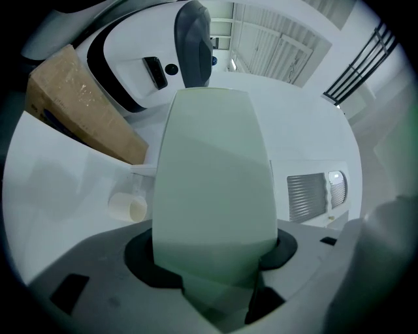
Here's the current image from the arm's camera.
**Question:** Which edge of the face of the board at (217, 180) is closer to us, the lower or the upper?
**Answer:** Lower.

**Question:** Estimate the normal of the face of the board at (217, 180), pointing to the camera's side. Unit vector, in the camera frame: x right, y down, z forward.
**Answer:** (0.01, -0.29, -0.96)

